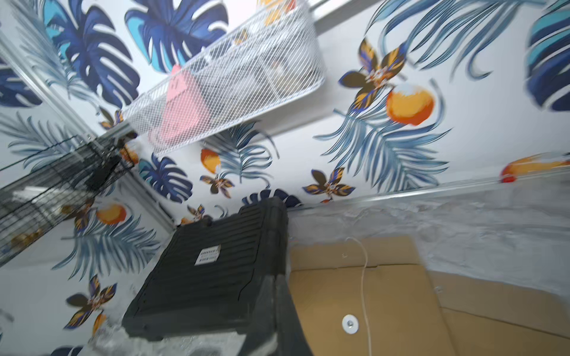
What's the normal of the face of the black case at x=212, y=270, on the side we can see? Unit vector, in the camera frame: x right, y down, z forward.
(-0.39, -0.78, -0.49)
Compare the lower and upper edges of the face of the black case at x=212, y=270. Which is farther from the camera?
The upper edge.
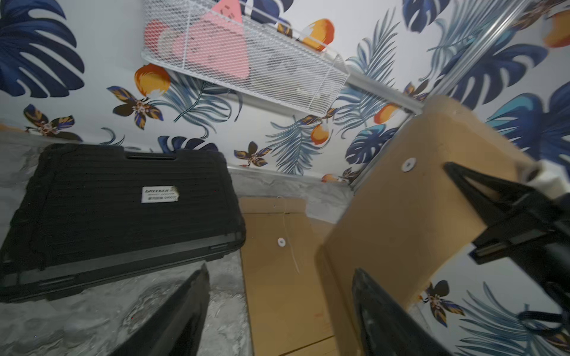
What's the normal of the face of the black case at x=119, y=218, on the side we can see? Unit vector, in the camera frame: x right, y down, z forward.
(0.41, -0.67, -0.62)
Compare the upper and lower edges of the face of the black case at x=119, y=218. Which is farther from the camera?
The upper edge.
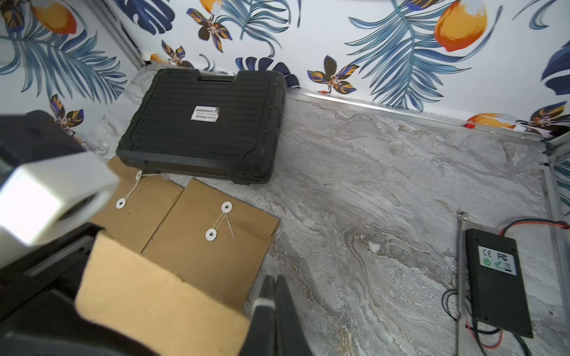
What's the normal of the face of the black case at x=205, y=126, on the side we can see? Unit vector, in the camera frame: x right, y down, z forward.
(-0.05, -0.41, -0.91)
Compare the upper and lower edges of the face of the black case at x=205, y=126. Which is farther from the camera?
The upper edge.
